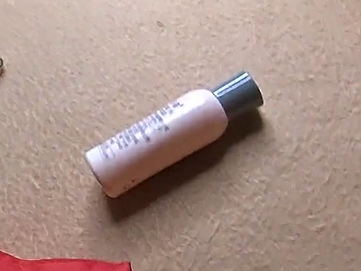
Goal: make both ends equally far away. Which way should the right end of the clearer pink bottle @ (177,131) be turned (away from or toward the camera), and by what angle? Turn it toward the camera by 9 degrees
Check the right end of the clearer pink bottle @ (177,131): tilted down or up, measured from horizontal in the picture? Up
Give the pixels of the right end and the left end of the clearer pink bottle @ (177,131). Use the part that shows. (257,83) and (96,182)
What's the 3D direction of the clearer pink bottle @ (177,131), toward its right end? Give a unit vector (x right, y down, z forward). [0.84, -0.53, 0.15]
